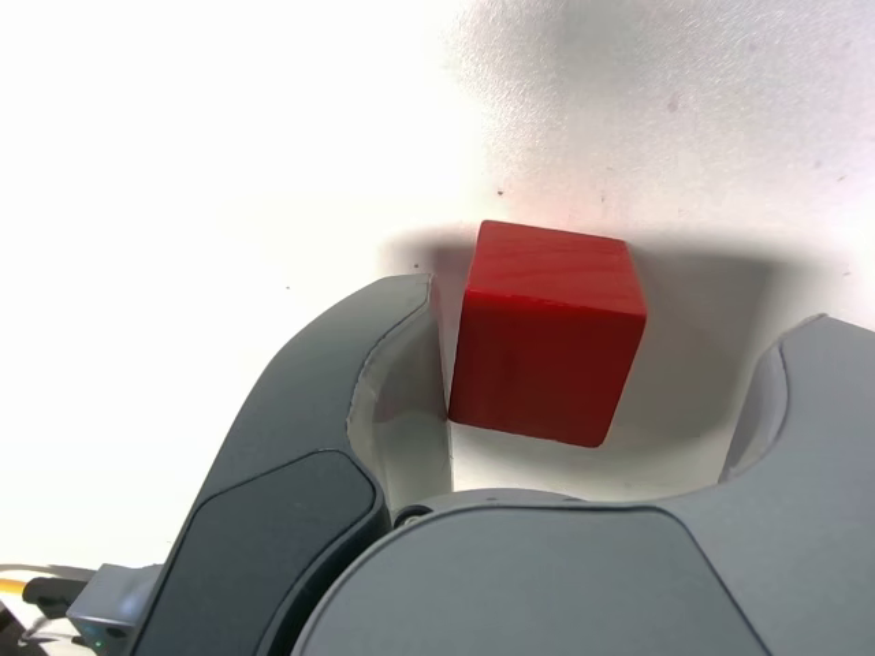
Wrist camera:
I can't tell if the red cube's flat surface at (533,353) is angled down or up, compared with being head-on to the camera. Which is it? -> Down.
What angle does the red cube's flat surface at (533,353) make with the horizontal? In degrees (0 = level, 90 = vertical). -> 10°.
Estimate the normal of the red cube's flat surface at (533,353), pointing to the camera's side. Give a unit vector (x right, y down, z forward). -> [-0.16, 0.39, -0.91]
